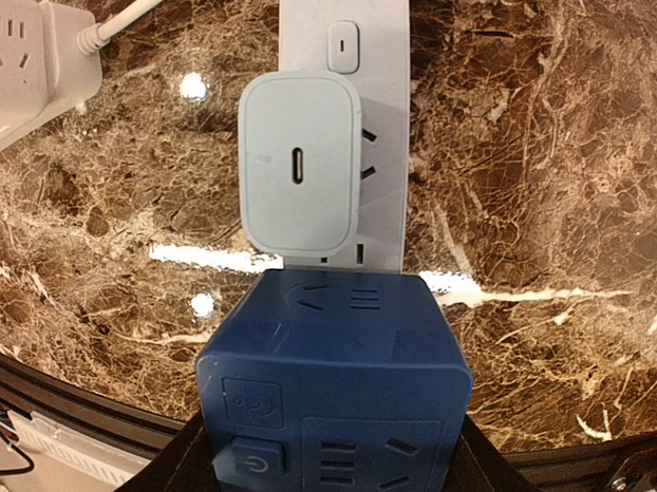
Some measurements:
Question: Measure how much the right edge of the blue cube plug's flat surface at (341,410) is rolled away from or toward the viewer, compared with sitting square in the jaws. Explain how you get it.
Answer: Normal (right, down, forward): [-0.07, 0.21, -0.97]
Line between the fingertips: [1.00, -0.01, -0.01]
Result: toward the viewer by 4°

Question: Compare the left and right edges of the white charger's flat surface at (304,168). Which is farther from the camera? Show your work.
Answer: Normal (right, down, forward): [-0.09, 0.31, -0.95]
Result: the left edge

